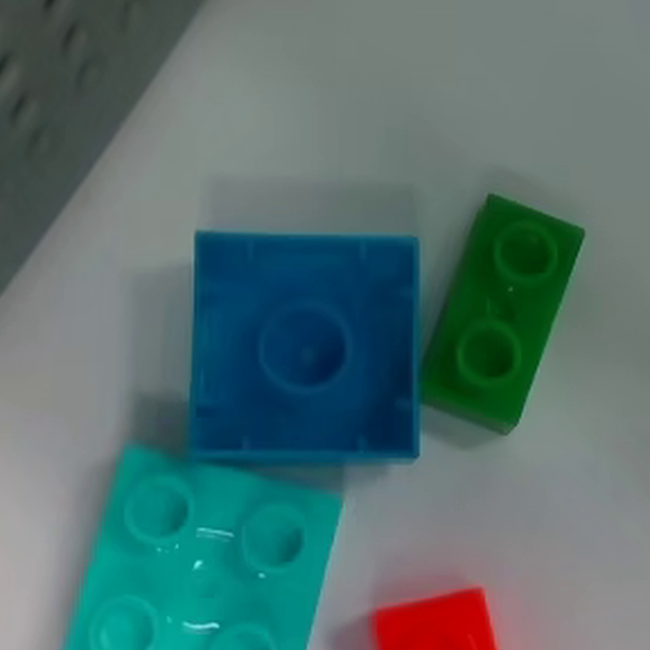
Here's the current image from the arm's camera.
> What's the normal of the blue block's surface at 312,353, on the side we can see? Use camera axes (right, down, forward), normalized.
[0.00, -0.18, -0.98]
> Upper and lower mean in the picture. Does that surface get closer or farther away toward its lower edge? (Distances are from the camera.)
closer
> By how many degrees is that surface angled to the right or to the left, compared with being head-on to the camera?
0°
